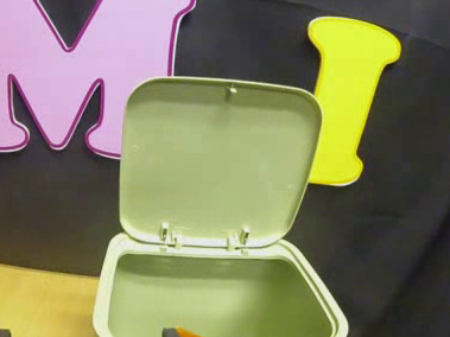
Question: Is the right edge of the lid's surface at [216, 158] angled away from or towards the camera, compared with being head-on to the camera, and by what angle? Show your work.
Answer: Normal (right, down, forward): [0.15, 0.43, -0.89]
Result: 8 degrees away.

